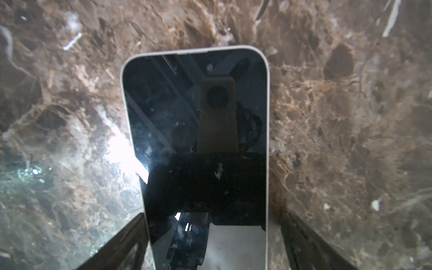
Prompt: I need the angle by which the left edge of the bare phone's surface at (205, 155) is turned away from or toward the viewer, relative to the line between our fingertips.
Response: Away from the viewer by 1 degree.

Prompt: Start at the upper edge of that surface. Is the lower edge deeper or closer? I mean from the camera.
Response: Deeper.

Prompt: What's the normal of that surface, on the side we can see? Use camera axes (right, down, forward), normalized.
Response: (-0.01, 0.19, -0.98)

